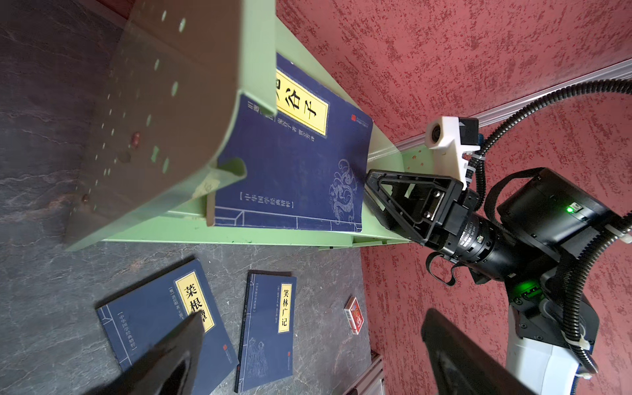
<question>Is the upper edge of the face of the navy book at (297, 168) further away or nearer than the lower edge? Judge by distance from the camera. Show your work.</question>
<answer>Normal (right, down, forward): (0.75, -0.09, -0.65)
Result: further away</answer>
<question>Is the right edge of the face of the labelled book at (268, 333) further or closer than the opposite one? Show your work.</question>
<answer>Normal (right, down, forward): (0.78, -0.20, -0.59)
Result: further</answer>
